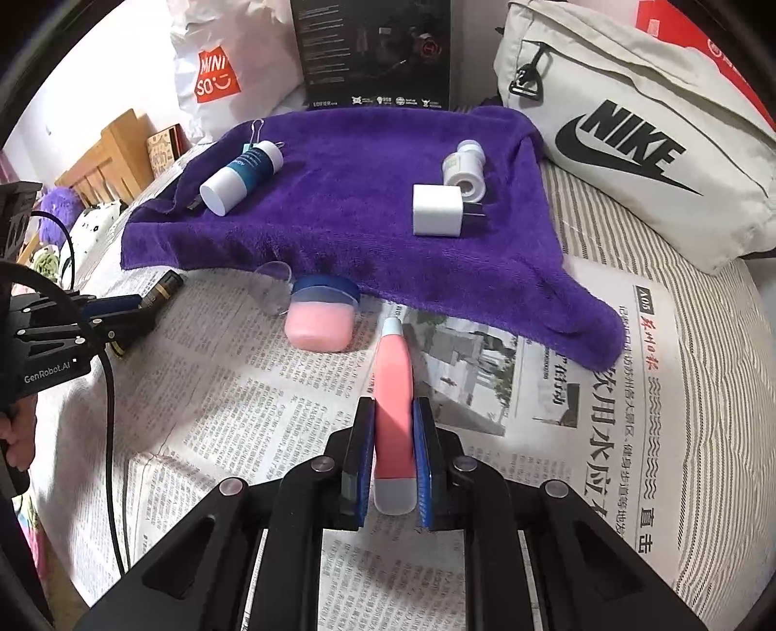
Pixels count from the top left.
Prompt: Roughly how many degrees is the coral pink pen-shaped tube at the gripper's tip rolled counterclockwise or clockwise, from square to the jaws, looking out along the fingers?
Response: 1° CCW.

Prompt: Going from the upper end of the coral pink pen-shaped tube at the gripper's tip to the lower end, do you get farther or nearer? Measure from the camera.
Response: Nearer.

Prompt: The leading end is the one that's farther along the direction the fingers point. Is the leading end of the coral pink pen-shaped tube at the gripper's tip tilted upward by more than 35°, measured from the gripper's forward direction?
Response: Yes.

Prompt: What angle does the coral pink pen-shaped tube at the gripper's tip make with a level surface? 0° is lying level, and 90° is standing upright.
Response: 5°.

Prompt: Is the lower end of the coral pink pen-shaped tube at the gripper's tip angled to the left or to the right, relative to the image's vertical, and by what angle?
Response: 1° right.

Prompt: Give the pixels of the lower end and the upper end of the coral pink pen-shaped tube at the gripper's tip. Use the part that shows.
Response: (x=395, y=514) and (x=393, y=317)

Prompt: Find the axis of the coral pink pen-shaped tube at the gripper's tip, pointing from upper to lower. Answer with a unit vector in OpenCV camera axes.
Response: x=0.00, y=0.85, z=-0.53

